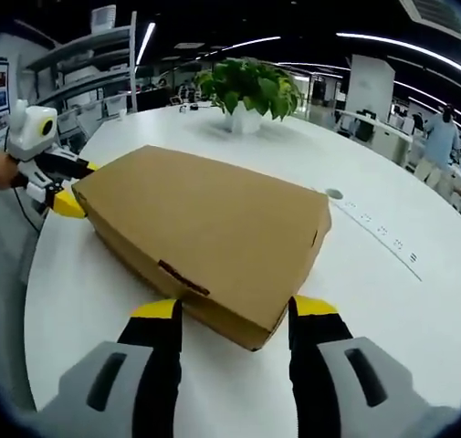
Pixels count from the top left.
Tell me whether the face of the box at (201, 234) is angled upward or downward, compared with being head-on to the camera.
up
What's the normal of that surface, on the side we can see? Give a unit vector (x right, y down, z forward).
(0.00, -0.76, -0.65)
